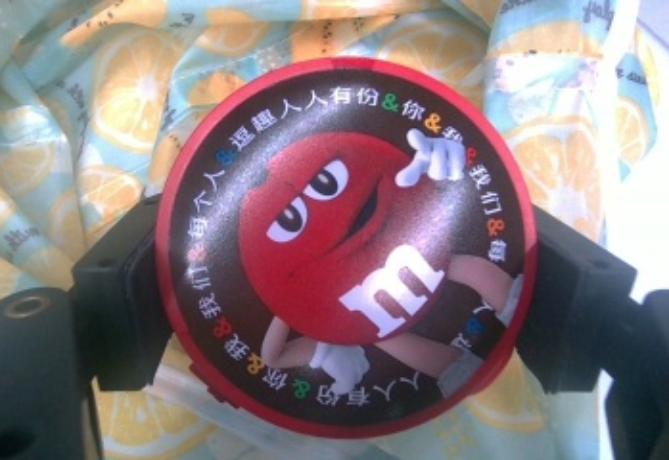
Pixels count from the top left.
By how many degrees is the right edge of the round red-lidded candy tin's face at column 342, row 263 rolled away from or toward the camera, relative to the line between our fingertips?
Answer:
0°
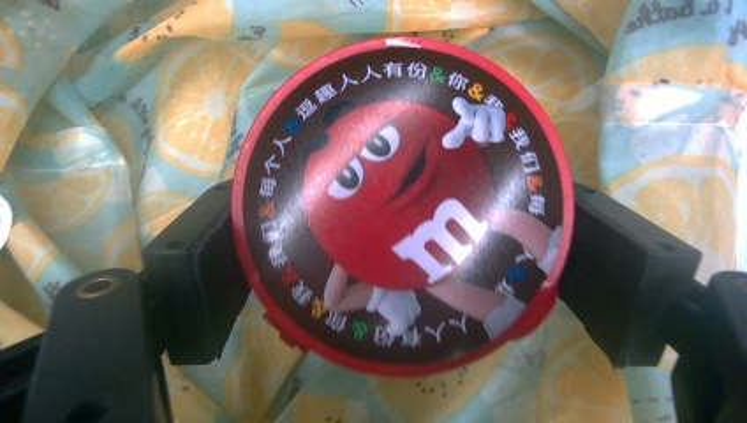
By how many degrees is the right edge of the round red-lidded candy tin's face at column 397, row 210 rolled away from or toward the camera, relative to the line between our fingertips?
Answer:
1° toward
